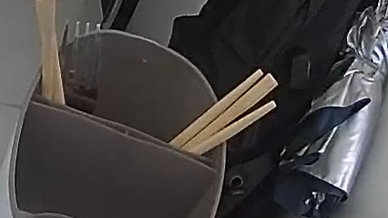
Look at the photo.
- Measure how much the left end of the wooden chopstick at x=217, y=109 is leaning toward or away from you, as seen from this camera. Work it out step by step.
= Ends: left x=173, y=147; right x=261, y=70
Axis, right to left (right, down, forward): [-0.76, 0.62, 0.20]
Result: away by 10 deg
